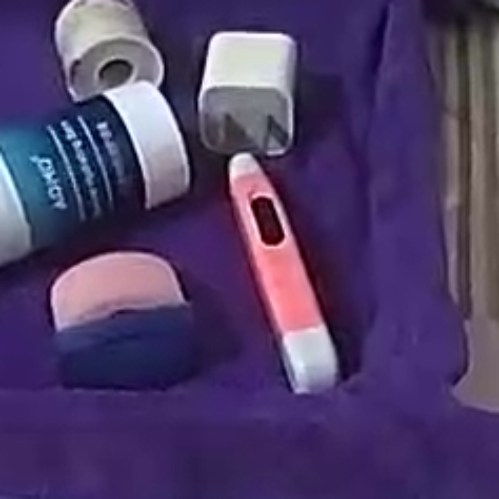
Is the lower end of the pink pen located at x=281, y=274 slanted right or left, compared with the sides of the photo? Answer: right
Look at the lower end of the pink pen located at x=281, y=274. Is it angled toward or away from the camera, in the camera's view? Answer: toward the camera
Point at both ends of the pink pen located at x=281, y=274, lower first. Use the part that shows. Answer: x=322, y=392 and x=239, y=157
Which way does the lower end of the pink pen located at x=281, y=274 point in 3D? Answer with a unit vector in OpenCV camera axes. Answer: [0.23, 0.67, -0.71]
